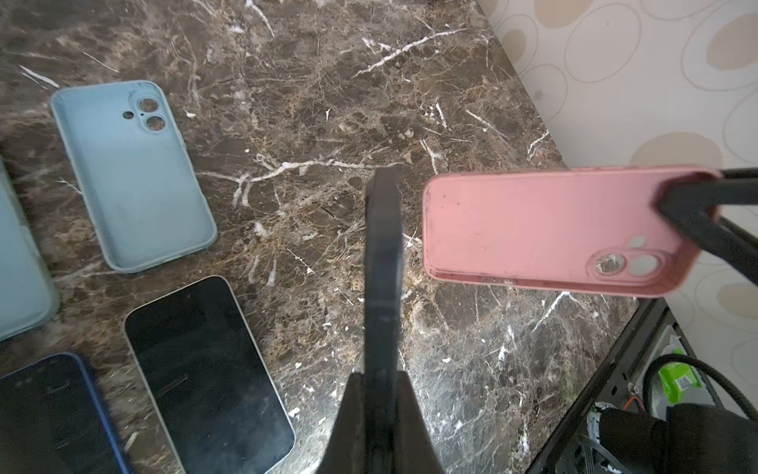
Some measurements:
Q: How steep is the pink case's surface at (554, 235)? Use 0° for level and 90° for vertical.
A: 57 degrees
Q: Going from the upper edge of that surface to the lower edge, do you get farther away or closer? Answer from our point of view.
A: farther away
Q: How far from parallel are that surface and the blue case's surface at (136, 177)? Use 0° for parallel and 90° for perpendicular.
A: 56 degrees
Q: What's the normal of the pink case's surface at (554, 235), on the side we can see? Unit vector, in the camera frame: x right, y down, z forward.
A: (-0.23, 0.45, -0.86)
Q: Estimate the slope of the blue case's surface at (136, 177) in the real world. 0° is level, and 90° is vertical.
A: 1 degree
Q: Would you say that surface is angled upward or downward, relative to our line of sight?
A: up
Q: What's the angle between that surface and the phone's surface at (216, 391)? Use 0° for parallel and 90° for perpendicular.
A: 1 degree
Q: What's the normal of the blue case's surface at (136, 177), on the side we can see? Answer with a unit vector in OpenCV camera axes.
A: (0.38, -0.26, -0.89)
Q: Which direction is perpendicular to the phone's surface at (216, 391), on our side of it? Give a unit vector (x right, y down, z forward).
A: (0.38, -0.24, -0.89)
